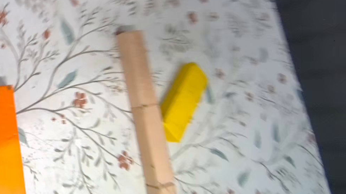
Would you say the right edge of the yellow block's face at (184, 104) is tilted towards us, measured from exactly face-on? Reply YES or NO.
NO
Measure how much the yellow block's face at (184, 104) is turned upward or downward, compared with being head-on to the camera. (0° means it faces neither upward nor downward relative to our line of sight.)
9° up
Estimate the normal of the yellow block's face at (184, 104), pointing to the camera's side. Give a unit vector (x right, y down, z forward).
[0.81, -0.10, -0.57]
